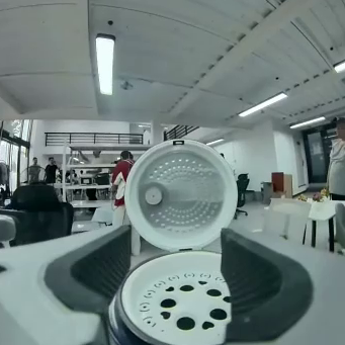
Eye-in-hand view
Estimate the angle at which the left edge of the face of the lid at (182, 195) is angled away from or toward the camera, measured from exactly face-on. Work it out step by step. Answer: Normal (right, down, forward): x=0.04, y=-0.07, z=-1.00
Result: 6 degrees toward.
